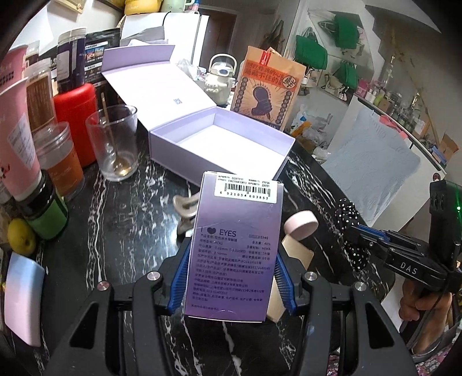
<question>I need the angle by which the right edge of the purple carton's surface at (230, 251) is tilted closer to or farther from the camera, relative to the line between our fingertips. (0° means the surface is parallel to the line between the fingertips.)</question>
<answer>Farther by 3°</answer>
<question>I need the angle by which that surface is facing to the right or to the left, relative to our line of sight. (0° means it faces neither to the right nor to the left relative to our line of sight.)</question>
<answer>Right by 4°</answer>
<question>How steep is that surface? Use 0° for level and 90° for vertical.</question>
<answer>31°</answer>
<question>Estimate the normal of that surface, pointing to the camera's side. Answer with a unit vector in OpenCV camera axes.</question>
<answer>(0.08, -0.26, -0.96)</answer>
